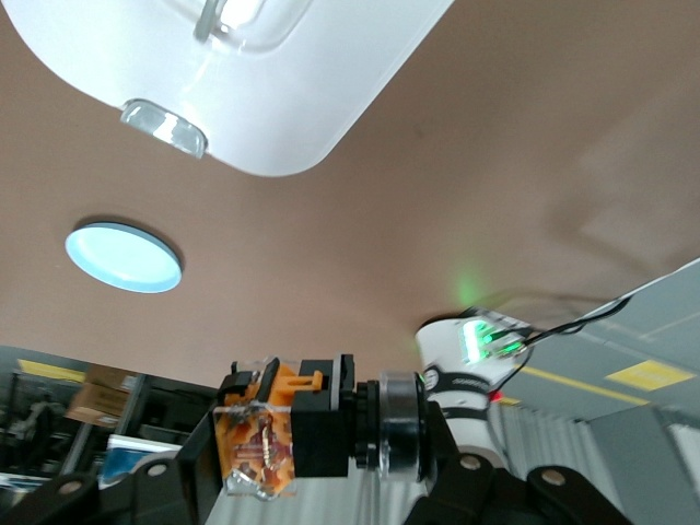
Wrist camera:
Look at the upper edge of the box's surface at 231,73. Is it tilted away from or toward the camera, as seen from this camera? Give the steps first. Normal (right, down, forward): x=-0.04, y=0.79, z=-0.61
Result: Toward.
